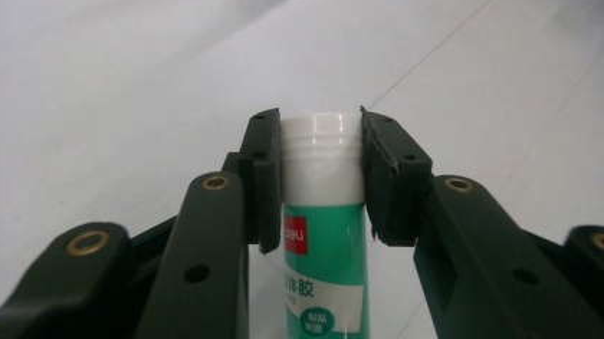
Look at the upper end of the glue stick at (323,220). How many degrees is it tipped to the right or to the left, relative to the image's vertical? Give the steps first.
Ends: upper (319,114); lower (327,338)
Result: Left by 2 degrees.
